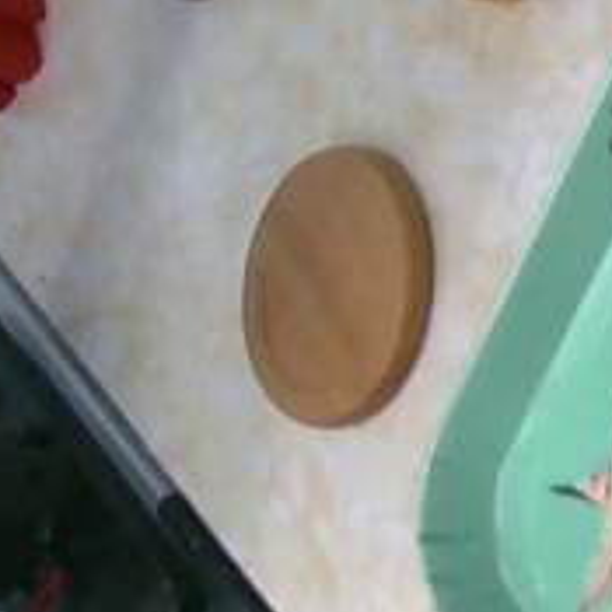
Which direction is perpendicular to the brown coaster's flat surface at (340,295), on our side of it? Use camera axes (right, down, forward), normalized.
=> x=-0.87, y=-0.11, z=-0.48
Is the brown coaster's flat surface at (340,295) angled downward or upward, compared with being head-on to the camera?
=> Up.
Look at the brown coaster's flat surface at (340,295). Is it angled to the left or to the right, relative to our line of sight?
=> Left.
